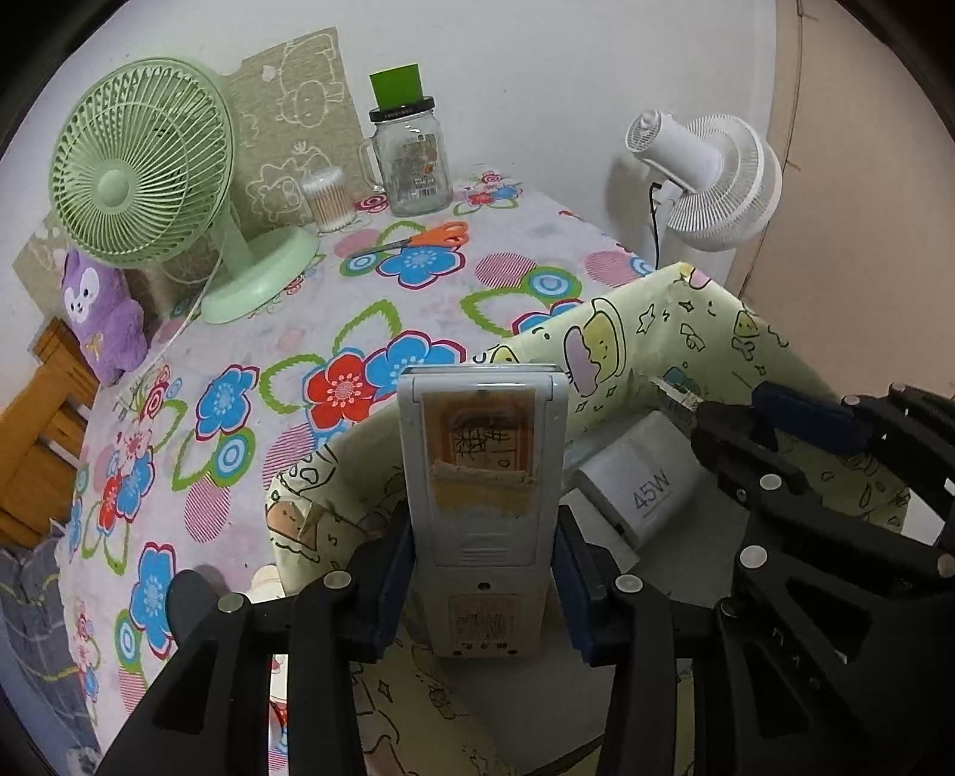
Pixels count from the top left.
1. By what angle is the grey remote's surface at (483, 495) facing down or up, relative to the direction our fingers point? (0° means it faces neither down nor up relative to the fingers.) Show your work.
Normal (right, down, forward): x=-0.01, y=0.27, z=-0.96
Fingers: x=0.00, y=-0.19, z=0.98
Result: down by 5 degrees
